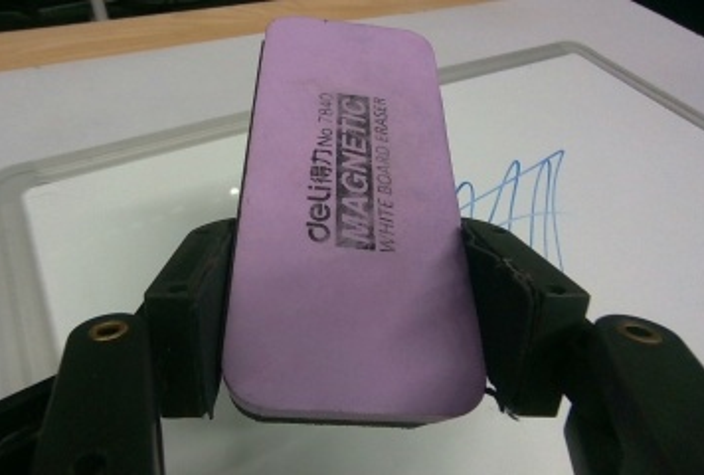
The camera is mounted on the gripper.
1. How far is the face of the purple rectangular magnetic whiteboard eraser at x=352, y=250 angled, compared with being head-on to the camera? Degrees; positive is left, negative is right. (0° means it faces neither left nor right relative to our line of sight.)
-13
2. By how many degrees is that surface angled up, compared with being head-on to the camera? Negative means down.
27
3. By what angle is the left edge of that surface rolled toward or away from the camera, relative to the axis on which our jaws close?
6 degrees toward.
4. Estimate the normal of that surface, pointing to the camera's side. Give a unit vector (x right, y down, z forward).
(0.19, -0.47, -0.86)
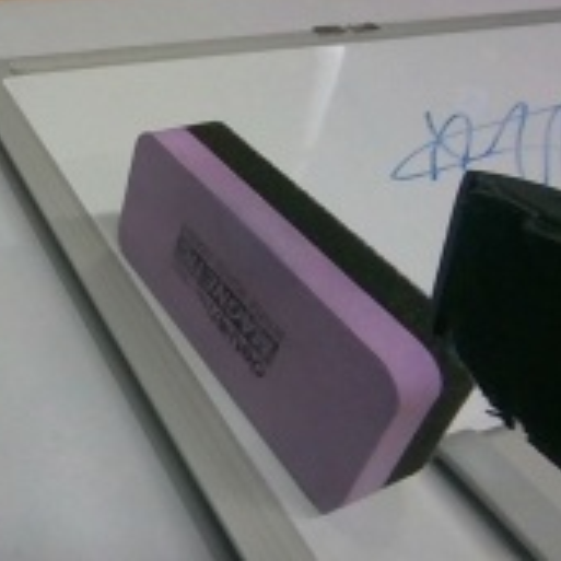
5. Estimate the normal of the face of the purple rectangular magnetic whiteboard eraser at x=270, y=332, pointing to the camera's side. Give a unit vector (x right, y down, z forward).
(-0.74, 0.20, -0.64)
